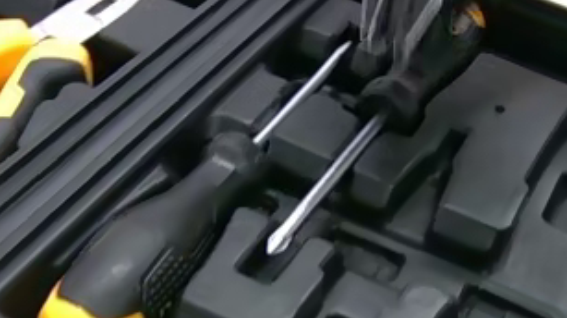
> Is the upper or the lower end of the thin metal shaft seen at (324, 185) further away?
The upper end
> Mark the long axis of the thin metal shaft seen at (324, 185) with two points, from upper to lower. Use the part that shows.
(383, 115) and (267, 253)
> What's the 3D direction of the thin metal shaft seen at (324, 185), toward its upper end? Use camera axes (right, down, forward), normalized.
(0.51, -0.52, 0.69)
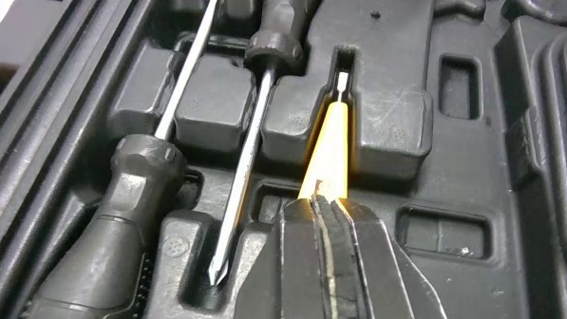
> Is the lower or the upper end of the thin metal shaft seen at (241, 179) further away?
The upper end
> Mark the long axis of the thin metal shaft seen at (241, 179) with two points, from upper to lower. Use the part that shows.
(270, 69) and (213, 285)
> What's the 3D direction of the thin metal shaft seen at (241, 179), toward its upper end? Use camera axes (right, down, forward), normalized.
(0.18, -0.82, 0.54)
